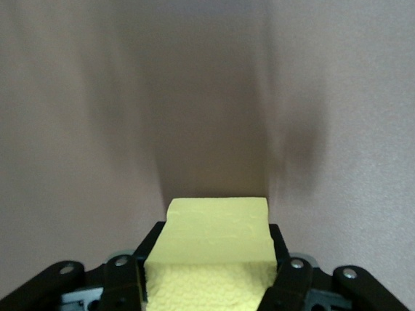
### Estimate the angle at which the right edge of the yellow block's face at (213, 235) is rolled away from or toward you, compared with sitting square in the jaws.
0 degrees.

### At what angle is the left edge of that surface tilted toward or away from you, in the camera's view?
6 degrees away from me.

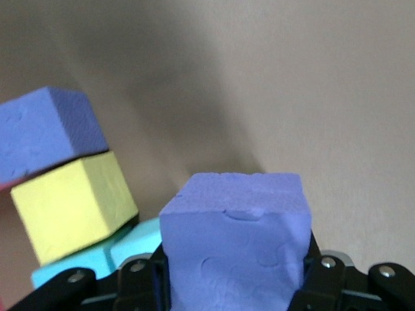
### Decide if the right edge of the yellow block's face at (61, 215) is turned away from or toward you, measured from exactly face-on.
Toward me.

